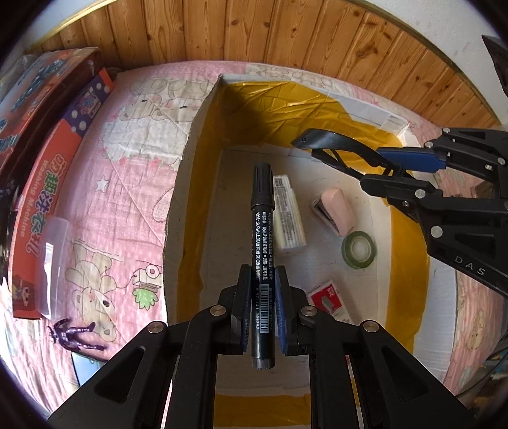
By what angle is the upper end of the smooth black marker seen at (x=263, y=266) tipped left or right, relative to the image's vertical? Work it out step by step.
Ends: upper (x=263, y=163); lower (x=263, y=369)
Result: 0 deg

